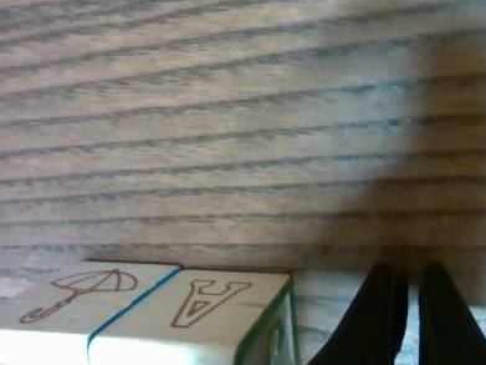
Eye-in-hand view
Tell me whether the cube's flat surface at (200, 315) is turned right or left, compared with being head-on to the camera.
left
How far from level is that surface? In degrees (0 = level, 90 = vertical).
89 degrees
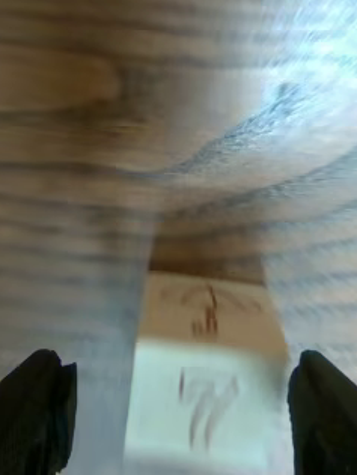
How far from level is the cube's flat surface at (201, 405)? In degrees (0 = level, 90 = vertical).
14 degrees
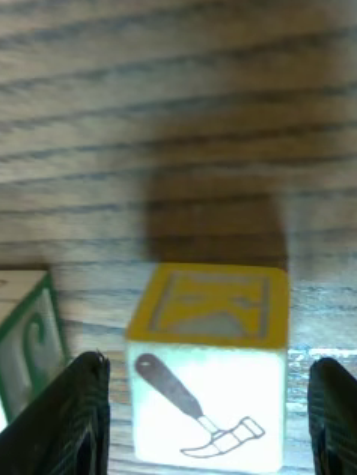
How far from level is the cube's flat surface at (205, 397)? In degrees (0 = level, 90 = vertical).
5 degrees
